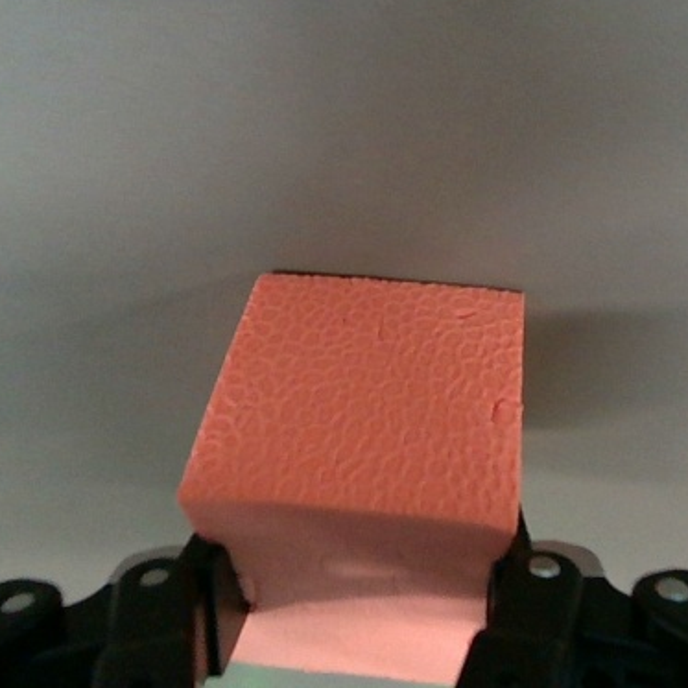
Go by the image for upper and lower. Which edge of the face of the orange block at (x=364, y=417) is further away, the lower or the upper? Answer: Upper
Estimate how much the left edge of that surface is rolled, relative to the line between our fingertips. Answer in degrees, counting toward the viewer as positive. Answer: 2
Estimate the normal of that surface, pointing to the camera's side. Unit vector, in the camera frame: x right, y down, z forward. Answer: [-0.05, -0.66, -0.75]
